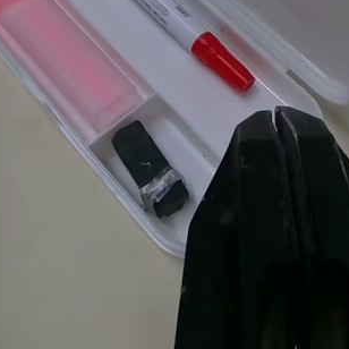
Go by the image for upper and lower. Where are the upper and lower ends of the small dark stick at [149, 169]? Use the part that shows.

[123, 127] and [176, 211]

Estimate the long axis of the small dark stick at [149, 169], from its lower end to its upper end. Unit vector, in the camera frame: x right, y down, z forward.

[-0.55, -0.82, 0.19]

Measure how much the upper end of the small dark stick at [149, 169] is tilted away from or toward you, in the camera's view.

away from me by 13°

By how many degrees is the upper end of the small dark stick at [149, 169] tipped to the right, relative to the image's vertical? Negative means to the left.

-32

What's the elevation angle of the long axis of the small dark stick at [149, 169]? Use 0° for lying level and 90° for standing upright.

3°

